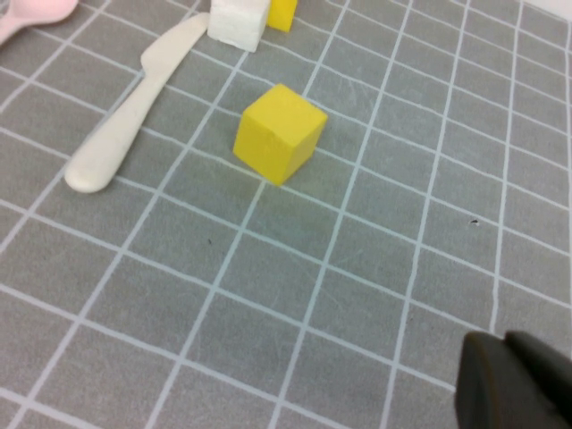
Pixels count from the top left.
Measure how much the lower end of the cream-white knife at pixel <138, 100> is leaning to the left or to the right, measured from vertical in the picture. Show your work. Ends: lower <79, 192>; upper <198, 6>
Result: 33 degrees left
